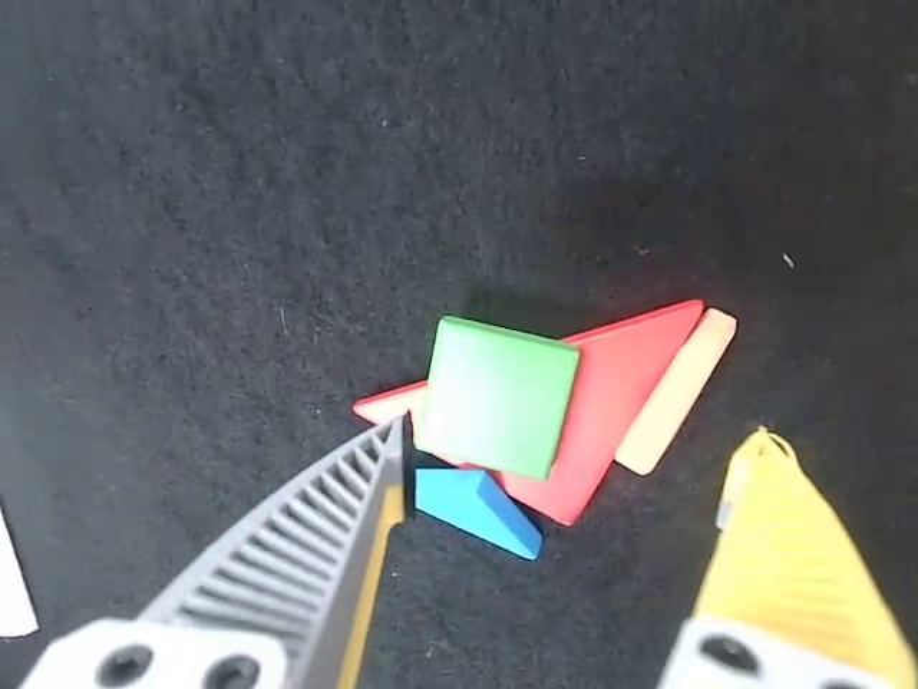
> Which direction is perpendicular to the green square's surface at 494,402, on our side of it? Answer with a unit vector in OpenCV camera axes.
x=-0.14, y=0.22, z=-0.97
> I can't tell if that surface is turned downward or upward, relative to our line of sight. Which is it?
down
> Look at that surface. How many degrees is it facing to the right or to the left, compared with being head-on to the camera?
left by 5°
